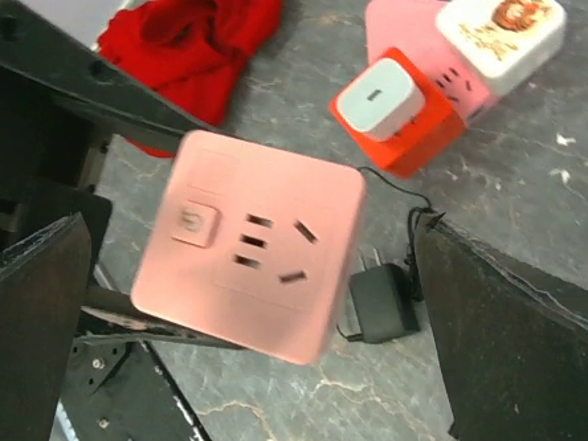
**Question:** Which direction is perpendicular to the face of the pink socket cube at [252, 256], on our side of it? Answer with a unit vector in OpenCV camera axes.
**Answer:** x=-0.12, y=-0.15, z=-0.98

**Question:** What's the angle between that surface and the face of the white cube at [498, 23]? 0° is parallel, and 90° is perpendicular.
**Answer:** 18 degrees

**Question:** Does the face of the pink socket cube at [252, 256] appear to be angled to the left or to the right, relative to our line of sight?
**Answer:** left

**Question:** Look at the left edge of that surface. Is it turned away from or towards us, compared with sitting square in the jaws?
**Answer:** away

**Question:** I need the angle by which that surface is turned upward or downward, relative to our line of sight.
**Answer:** 5 degrees up

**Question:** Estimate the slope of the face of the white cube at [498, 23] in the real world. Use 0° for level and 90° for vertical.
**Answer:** 13 degrees

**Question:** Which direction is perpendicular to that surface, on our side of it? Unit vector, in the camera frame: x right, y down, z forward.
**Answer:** x=-0.39, y=-0.01, z=-0.92

